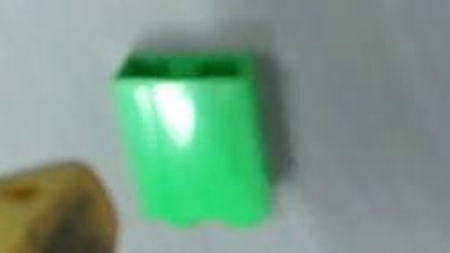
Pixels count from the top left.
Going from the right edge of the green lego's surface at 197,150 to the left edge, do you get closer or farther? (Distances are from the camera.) farther
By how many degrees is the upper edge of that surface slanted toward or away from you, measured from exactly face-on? toward by 32 degrees
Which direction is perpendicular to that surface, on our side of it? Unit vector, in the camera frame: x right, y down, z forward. (-0.12, 0.50, -0.86)
